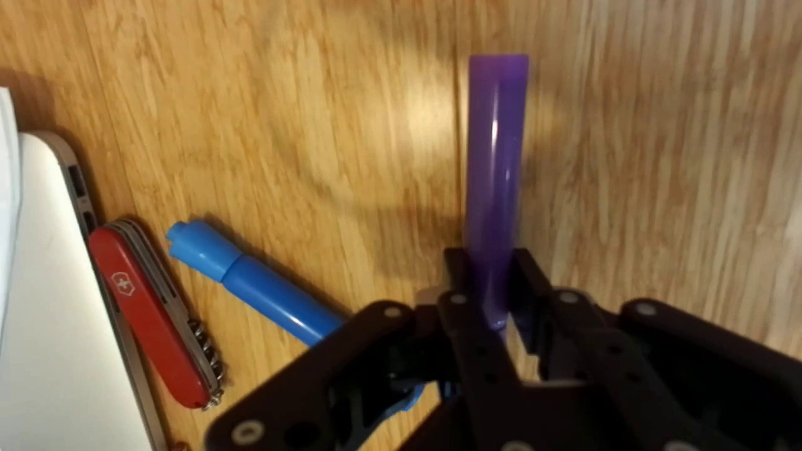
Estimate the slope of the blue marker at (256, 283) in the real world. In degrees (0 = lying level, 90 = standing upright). 2 degrees
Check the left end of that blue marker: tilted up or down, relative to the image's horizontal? up
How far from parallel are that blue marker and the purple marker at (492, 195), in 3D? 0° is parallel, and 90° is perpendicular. 56 degrees
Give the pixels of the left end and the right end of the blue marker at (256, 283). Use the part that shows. (171, 226) and (334, 336)
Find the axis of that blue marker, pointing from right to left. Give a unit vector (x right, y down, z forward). [-0.82, -0.57, -0.01]
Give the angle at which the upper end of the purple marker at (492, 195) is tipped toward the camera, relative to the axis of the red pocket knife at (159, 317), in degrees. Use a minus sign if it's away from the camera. 5
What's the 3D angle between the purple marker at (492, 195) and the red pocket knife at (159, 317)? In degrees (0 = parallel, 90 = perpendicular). 21 degrees
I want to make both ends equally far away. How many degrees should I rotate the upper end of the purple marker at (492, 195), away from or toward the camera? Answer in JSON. {"turn": "away", "degrees": 20}
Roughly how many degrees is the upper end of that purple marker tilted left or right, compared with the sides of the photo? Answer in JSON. {"direction": "right", "degrees": 2}
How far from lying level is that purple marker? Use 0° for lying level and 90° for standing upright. 5 degrees
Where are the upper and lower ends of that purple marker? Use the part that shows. (499, 54) and (487, 329)
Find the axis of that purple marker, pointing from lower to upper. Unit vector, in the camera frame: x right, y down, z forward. [-0.04, -0.93, -0.38]
